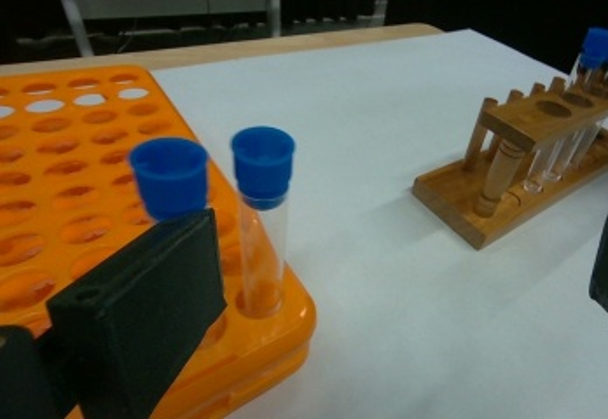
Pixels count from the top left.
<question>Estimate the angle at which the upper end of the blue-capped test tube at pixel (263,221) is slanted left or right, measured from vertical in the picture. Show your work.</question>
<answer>Ends: upper (263,126); lower (263,317)
Result: 0 degrees</answer>
